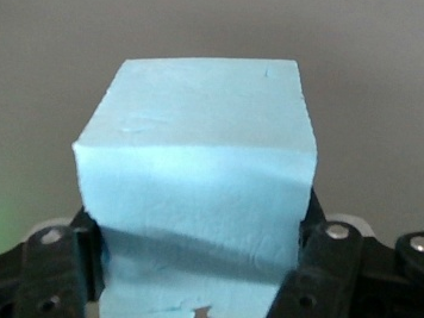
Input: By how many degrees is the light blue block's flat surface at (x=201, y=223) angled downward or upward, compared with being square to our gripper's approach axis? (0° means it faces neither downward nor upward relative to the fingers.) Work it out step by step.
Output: Normal (right, down, forward): [-0.04, 0.57, -0.82]
Fingers: [0.05, -0.34, 0.94]
Result: Downward by 15°
